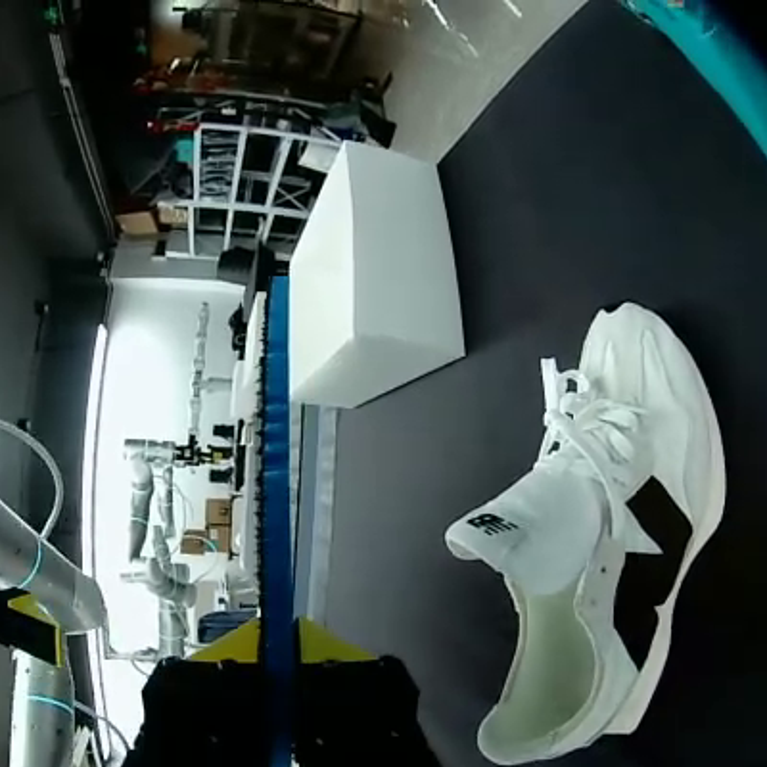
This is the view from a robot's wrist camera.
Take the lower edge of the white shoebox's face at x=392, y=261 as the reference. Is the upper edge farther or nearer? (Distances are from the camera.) Farther.
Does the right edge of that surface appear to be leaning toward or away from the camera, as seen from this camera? Away from the camera.
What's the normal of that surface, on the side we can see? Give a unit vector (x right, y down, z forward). x=0.45, y=-0.22, z=-0.86
